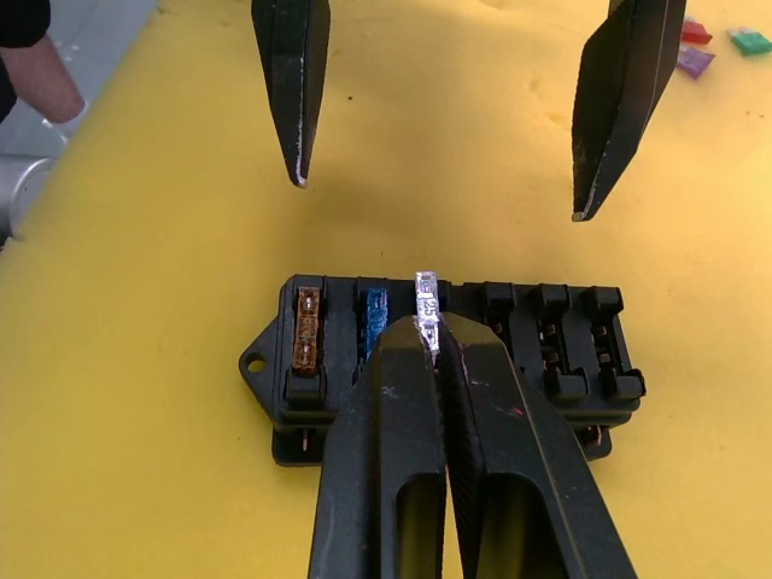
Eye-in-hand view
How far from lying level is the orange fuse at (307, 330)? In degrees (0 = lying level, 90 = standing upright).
0 deg

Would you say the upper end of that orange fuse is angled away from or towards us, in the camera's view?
away from us

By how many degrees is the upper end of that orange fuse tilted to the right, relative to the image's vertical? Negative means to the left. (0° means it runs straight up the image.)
5

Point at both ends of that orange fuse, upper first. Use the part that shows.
(310, 287) and (303, 374)

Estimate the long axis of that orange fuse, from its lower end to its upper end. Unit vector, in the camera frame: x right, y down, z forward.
x=0.01, y=-0.89, z=0.45

